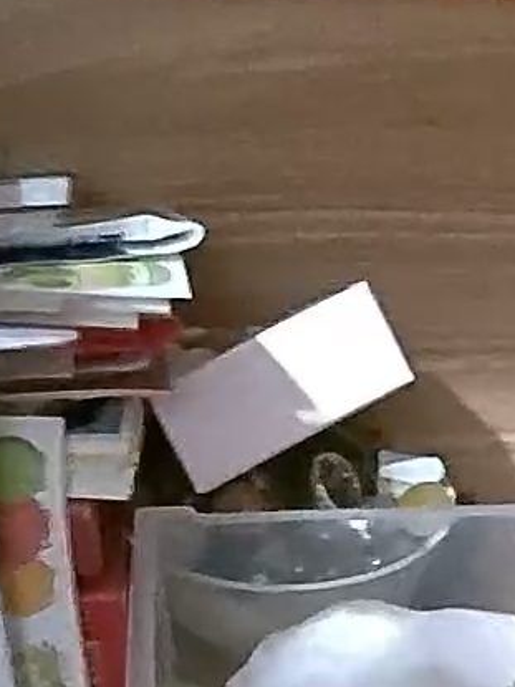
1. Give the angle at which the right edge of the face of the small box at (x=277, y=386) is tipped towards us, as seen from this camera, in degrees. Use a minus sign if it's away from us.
-4
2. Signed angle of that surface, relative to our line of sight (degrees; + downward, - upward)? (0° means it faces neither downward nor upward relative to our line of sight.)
6
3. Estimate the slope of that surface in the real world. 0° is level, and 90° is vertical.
74°
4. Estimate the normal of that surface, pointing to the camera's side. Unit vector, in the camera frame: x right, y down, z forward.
x=0.05, y=0.06, z=-1.00
